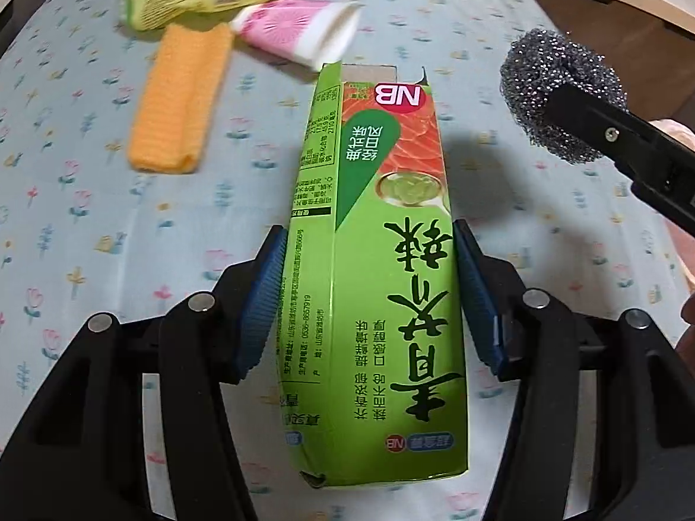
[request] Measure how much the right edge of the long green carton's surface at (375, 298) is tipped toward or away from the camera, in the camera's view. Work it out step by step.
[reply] Normal (right, down, forward): [-0.08, -0.34, -0.94]
Result: 1 degree toward
